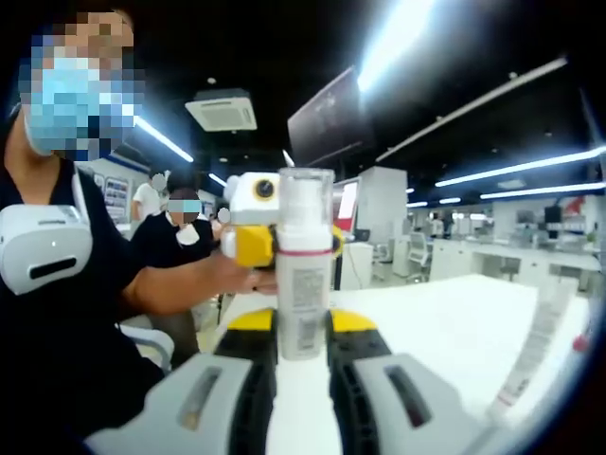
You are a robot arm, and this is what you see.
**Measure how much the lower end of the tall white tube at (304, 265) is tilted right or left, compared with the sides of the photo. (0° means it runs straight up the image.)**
left by 3 degrees

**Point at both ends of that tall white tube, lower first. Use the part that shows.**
(298, 360) and (309, 169)

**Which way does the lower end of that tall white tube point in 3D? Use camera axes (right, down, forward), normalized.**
[-0.05, 1.00, 0.05]

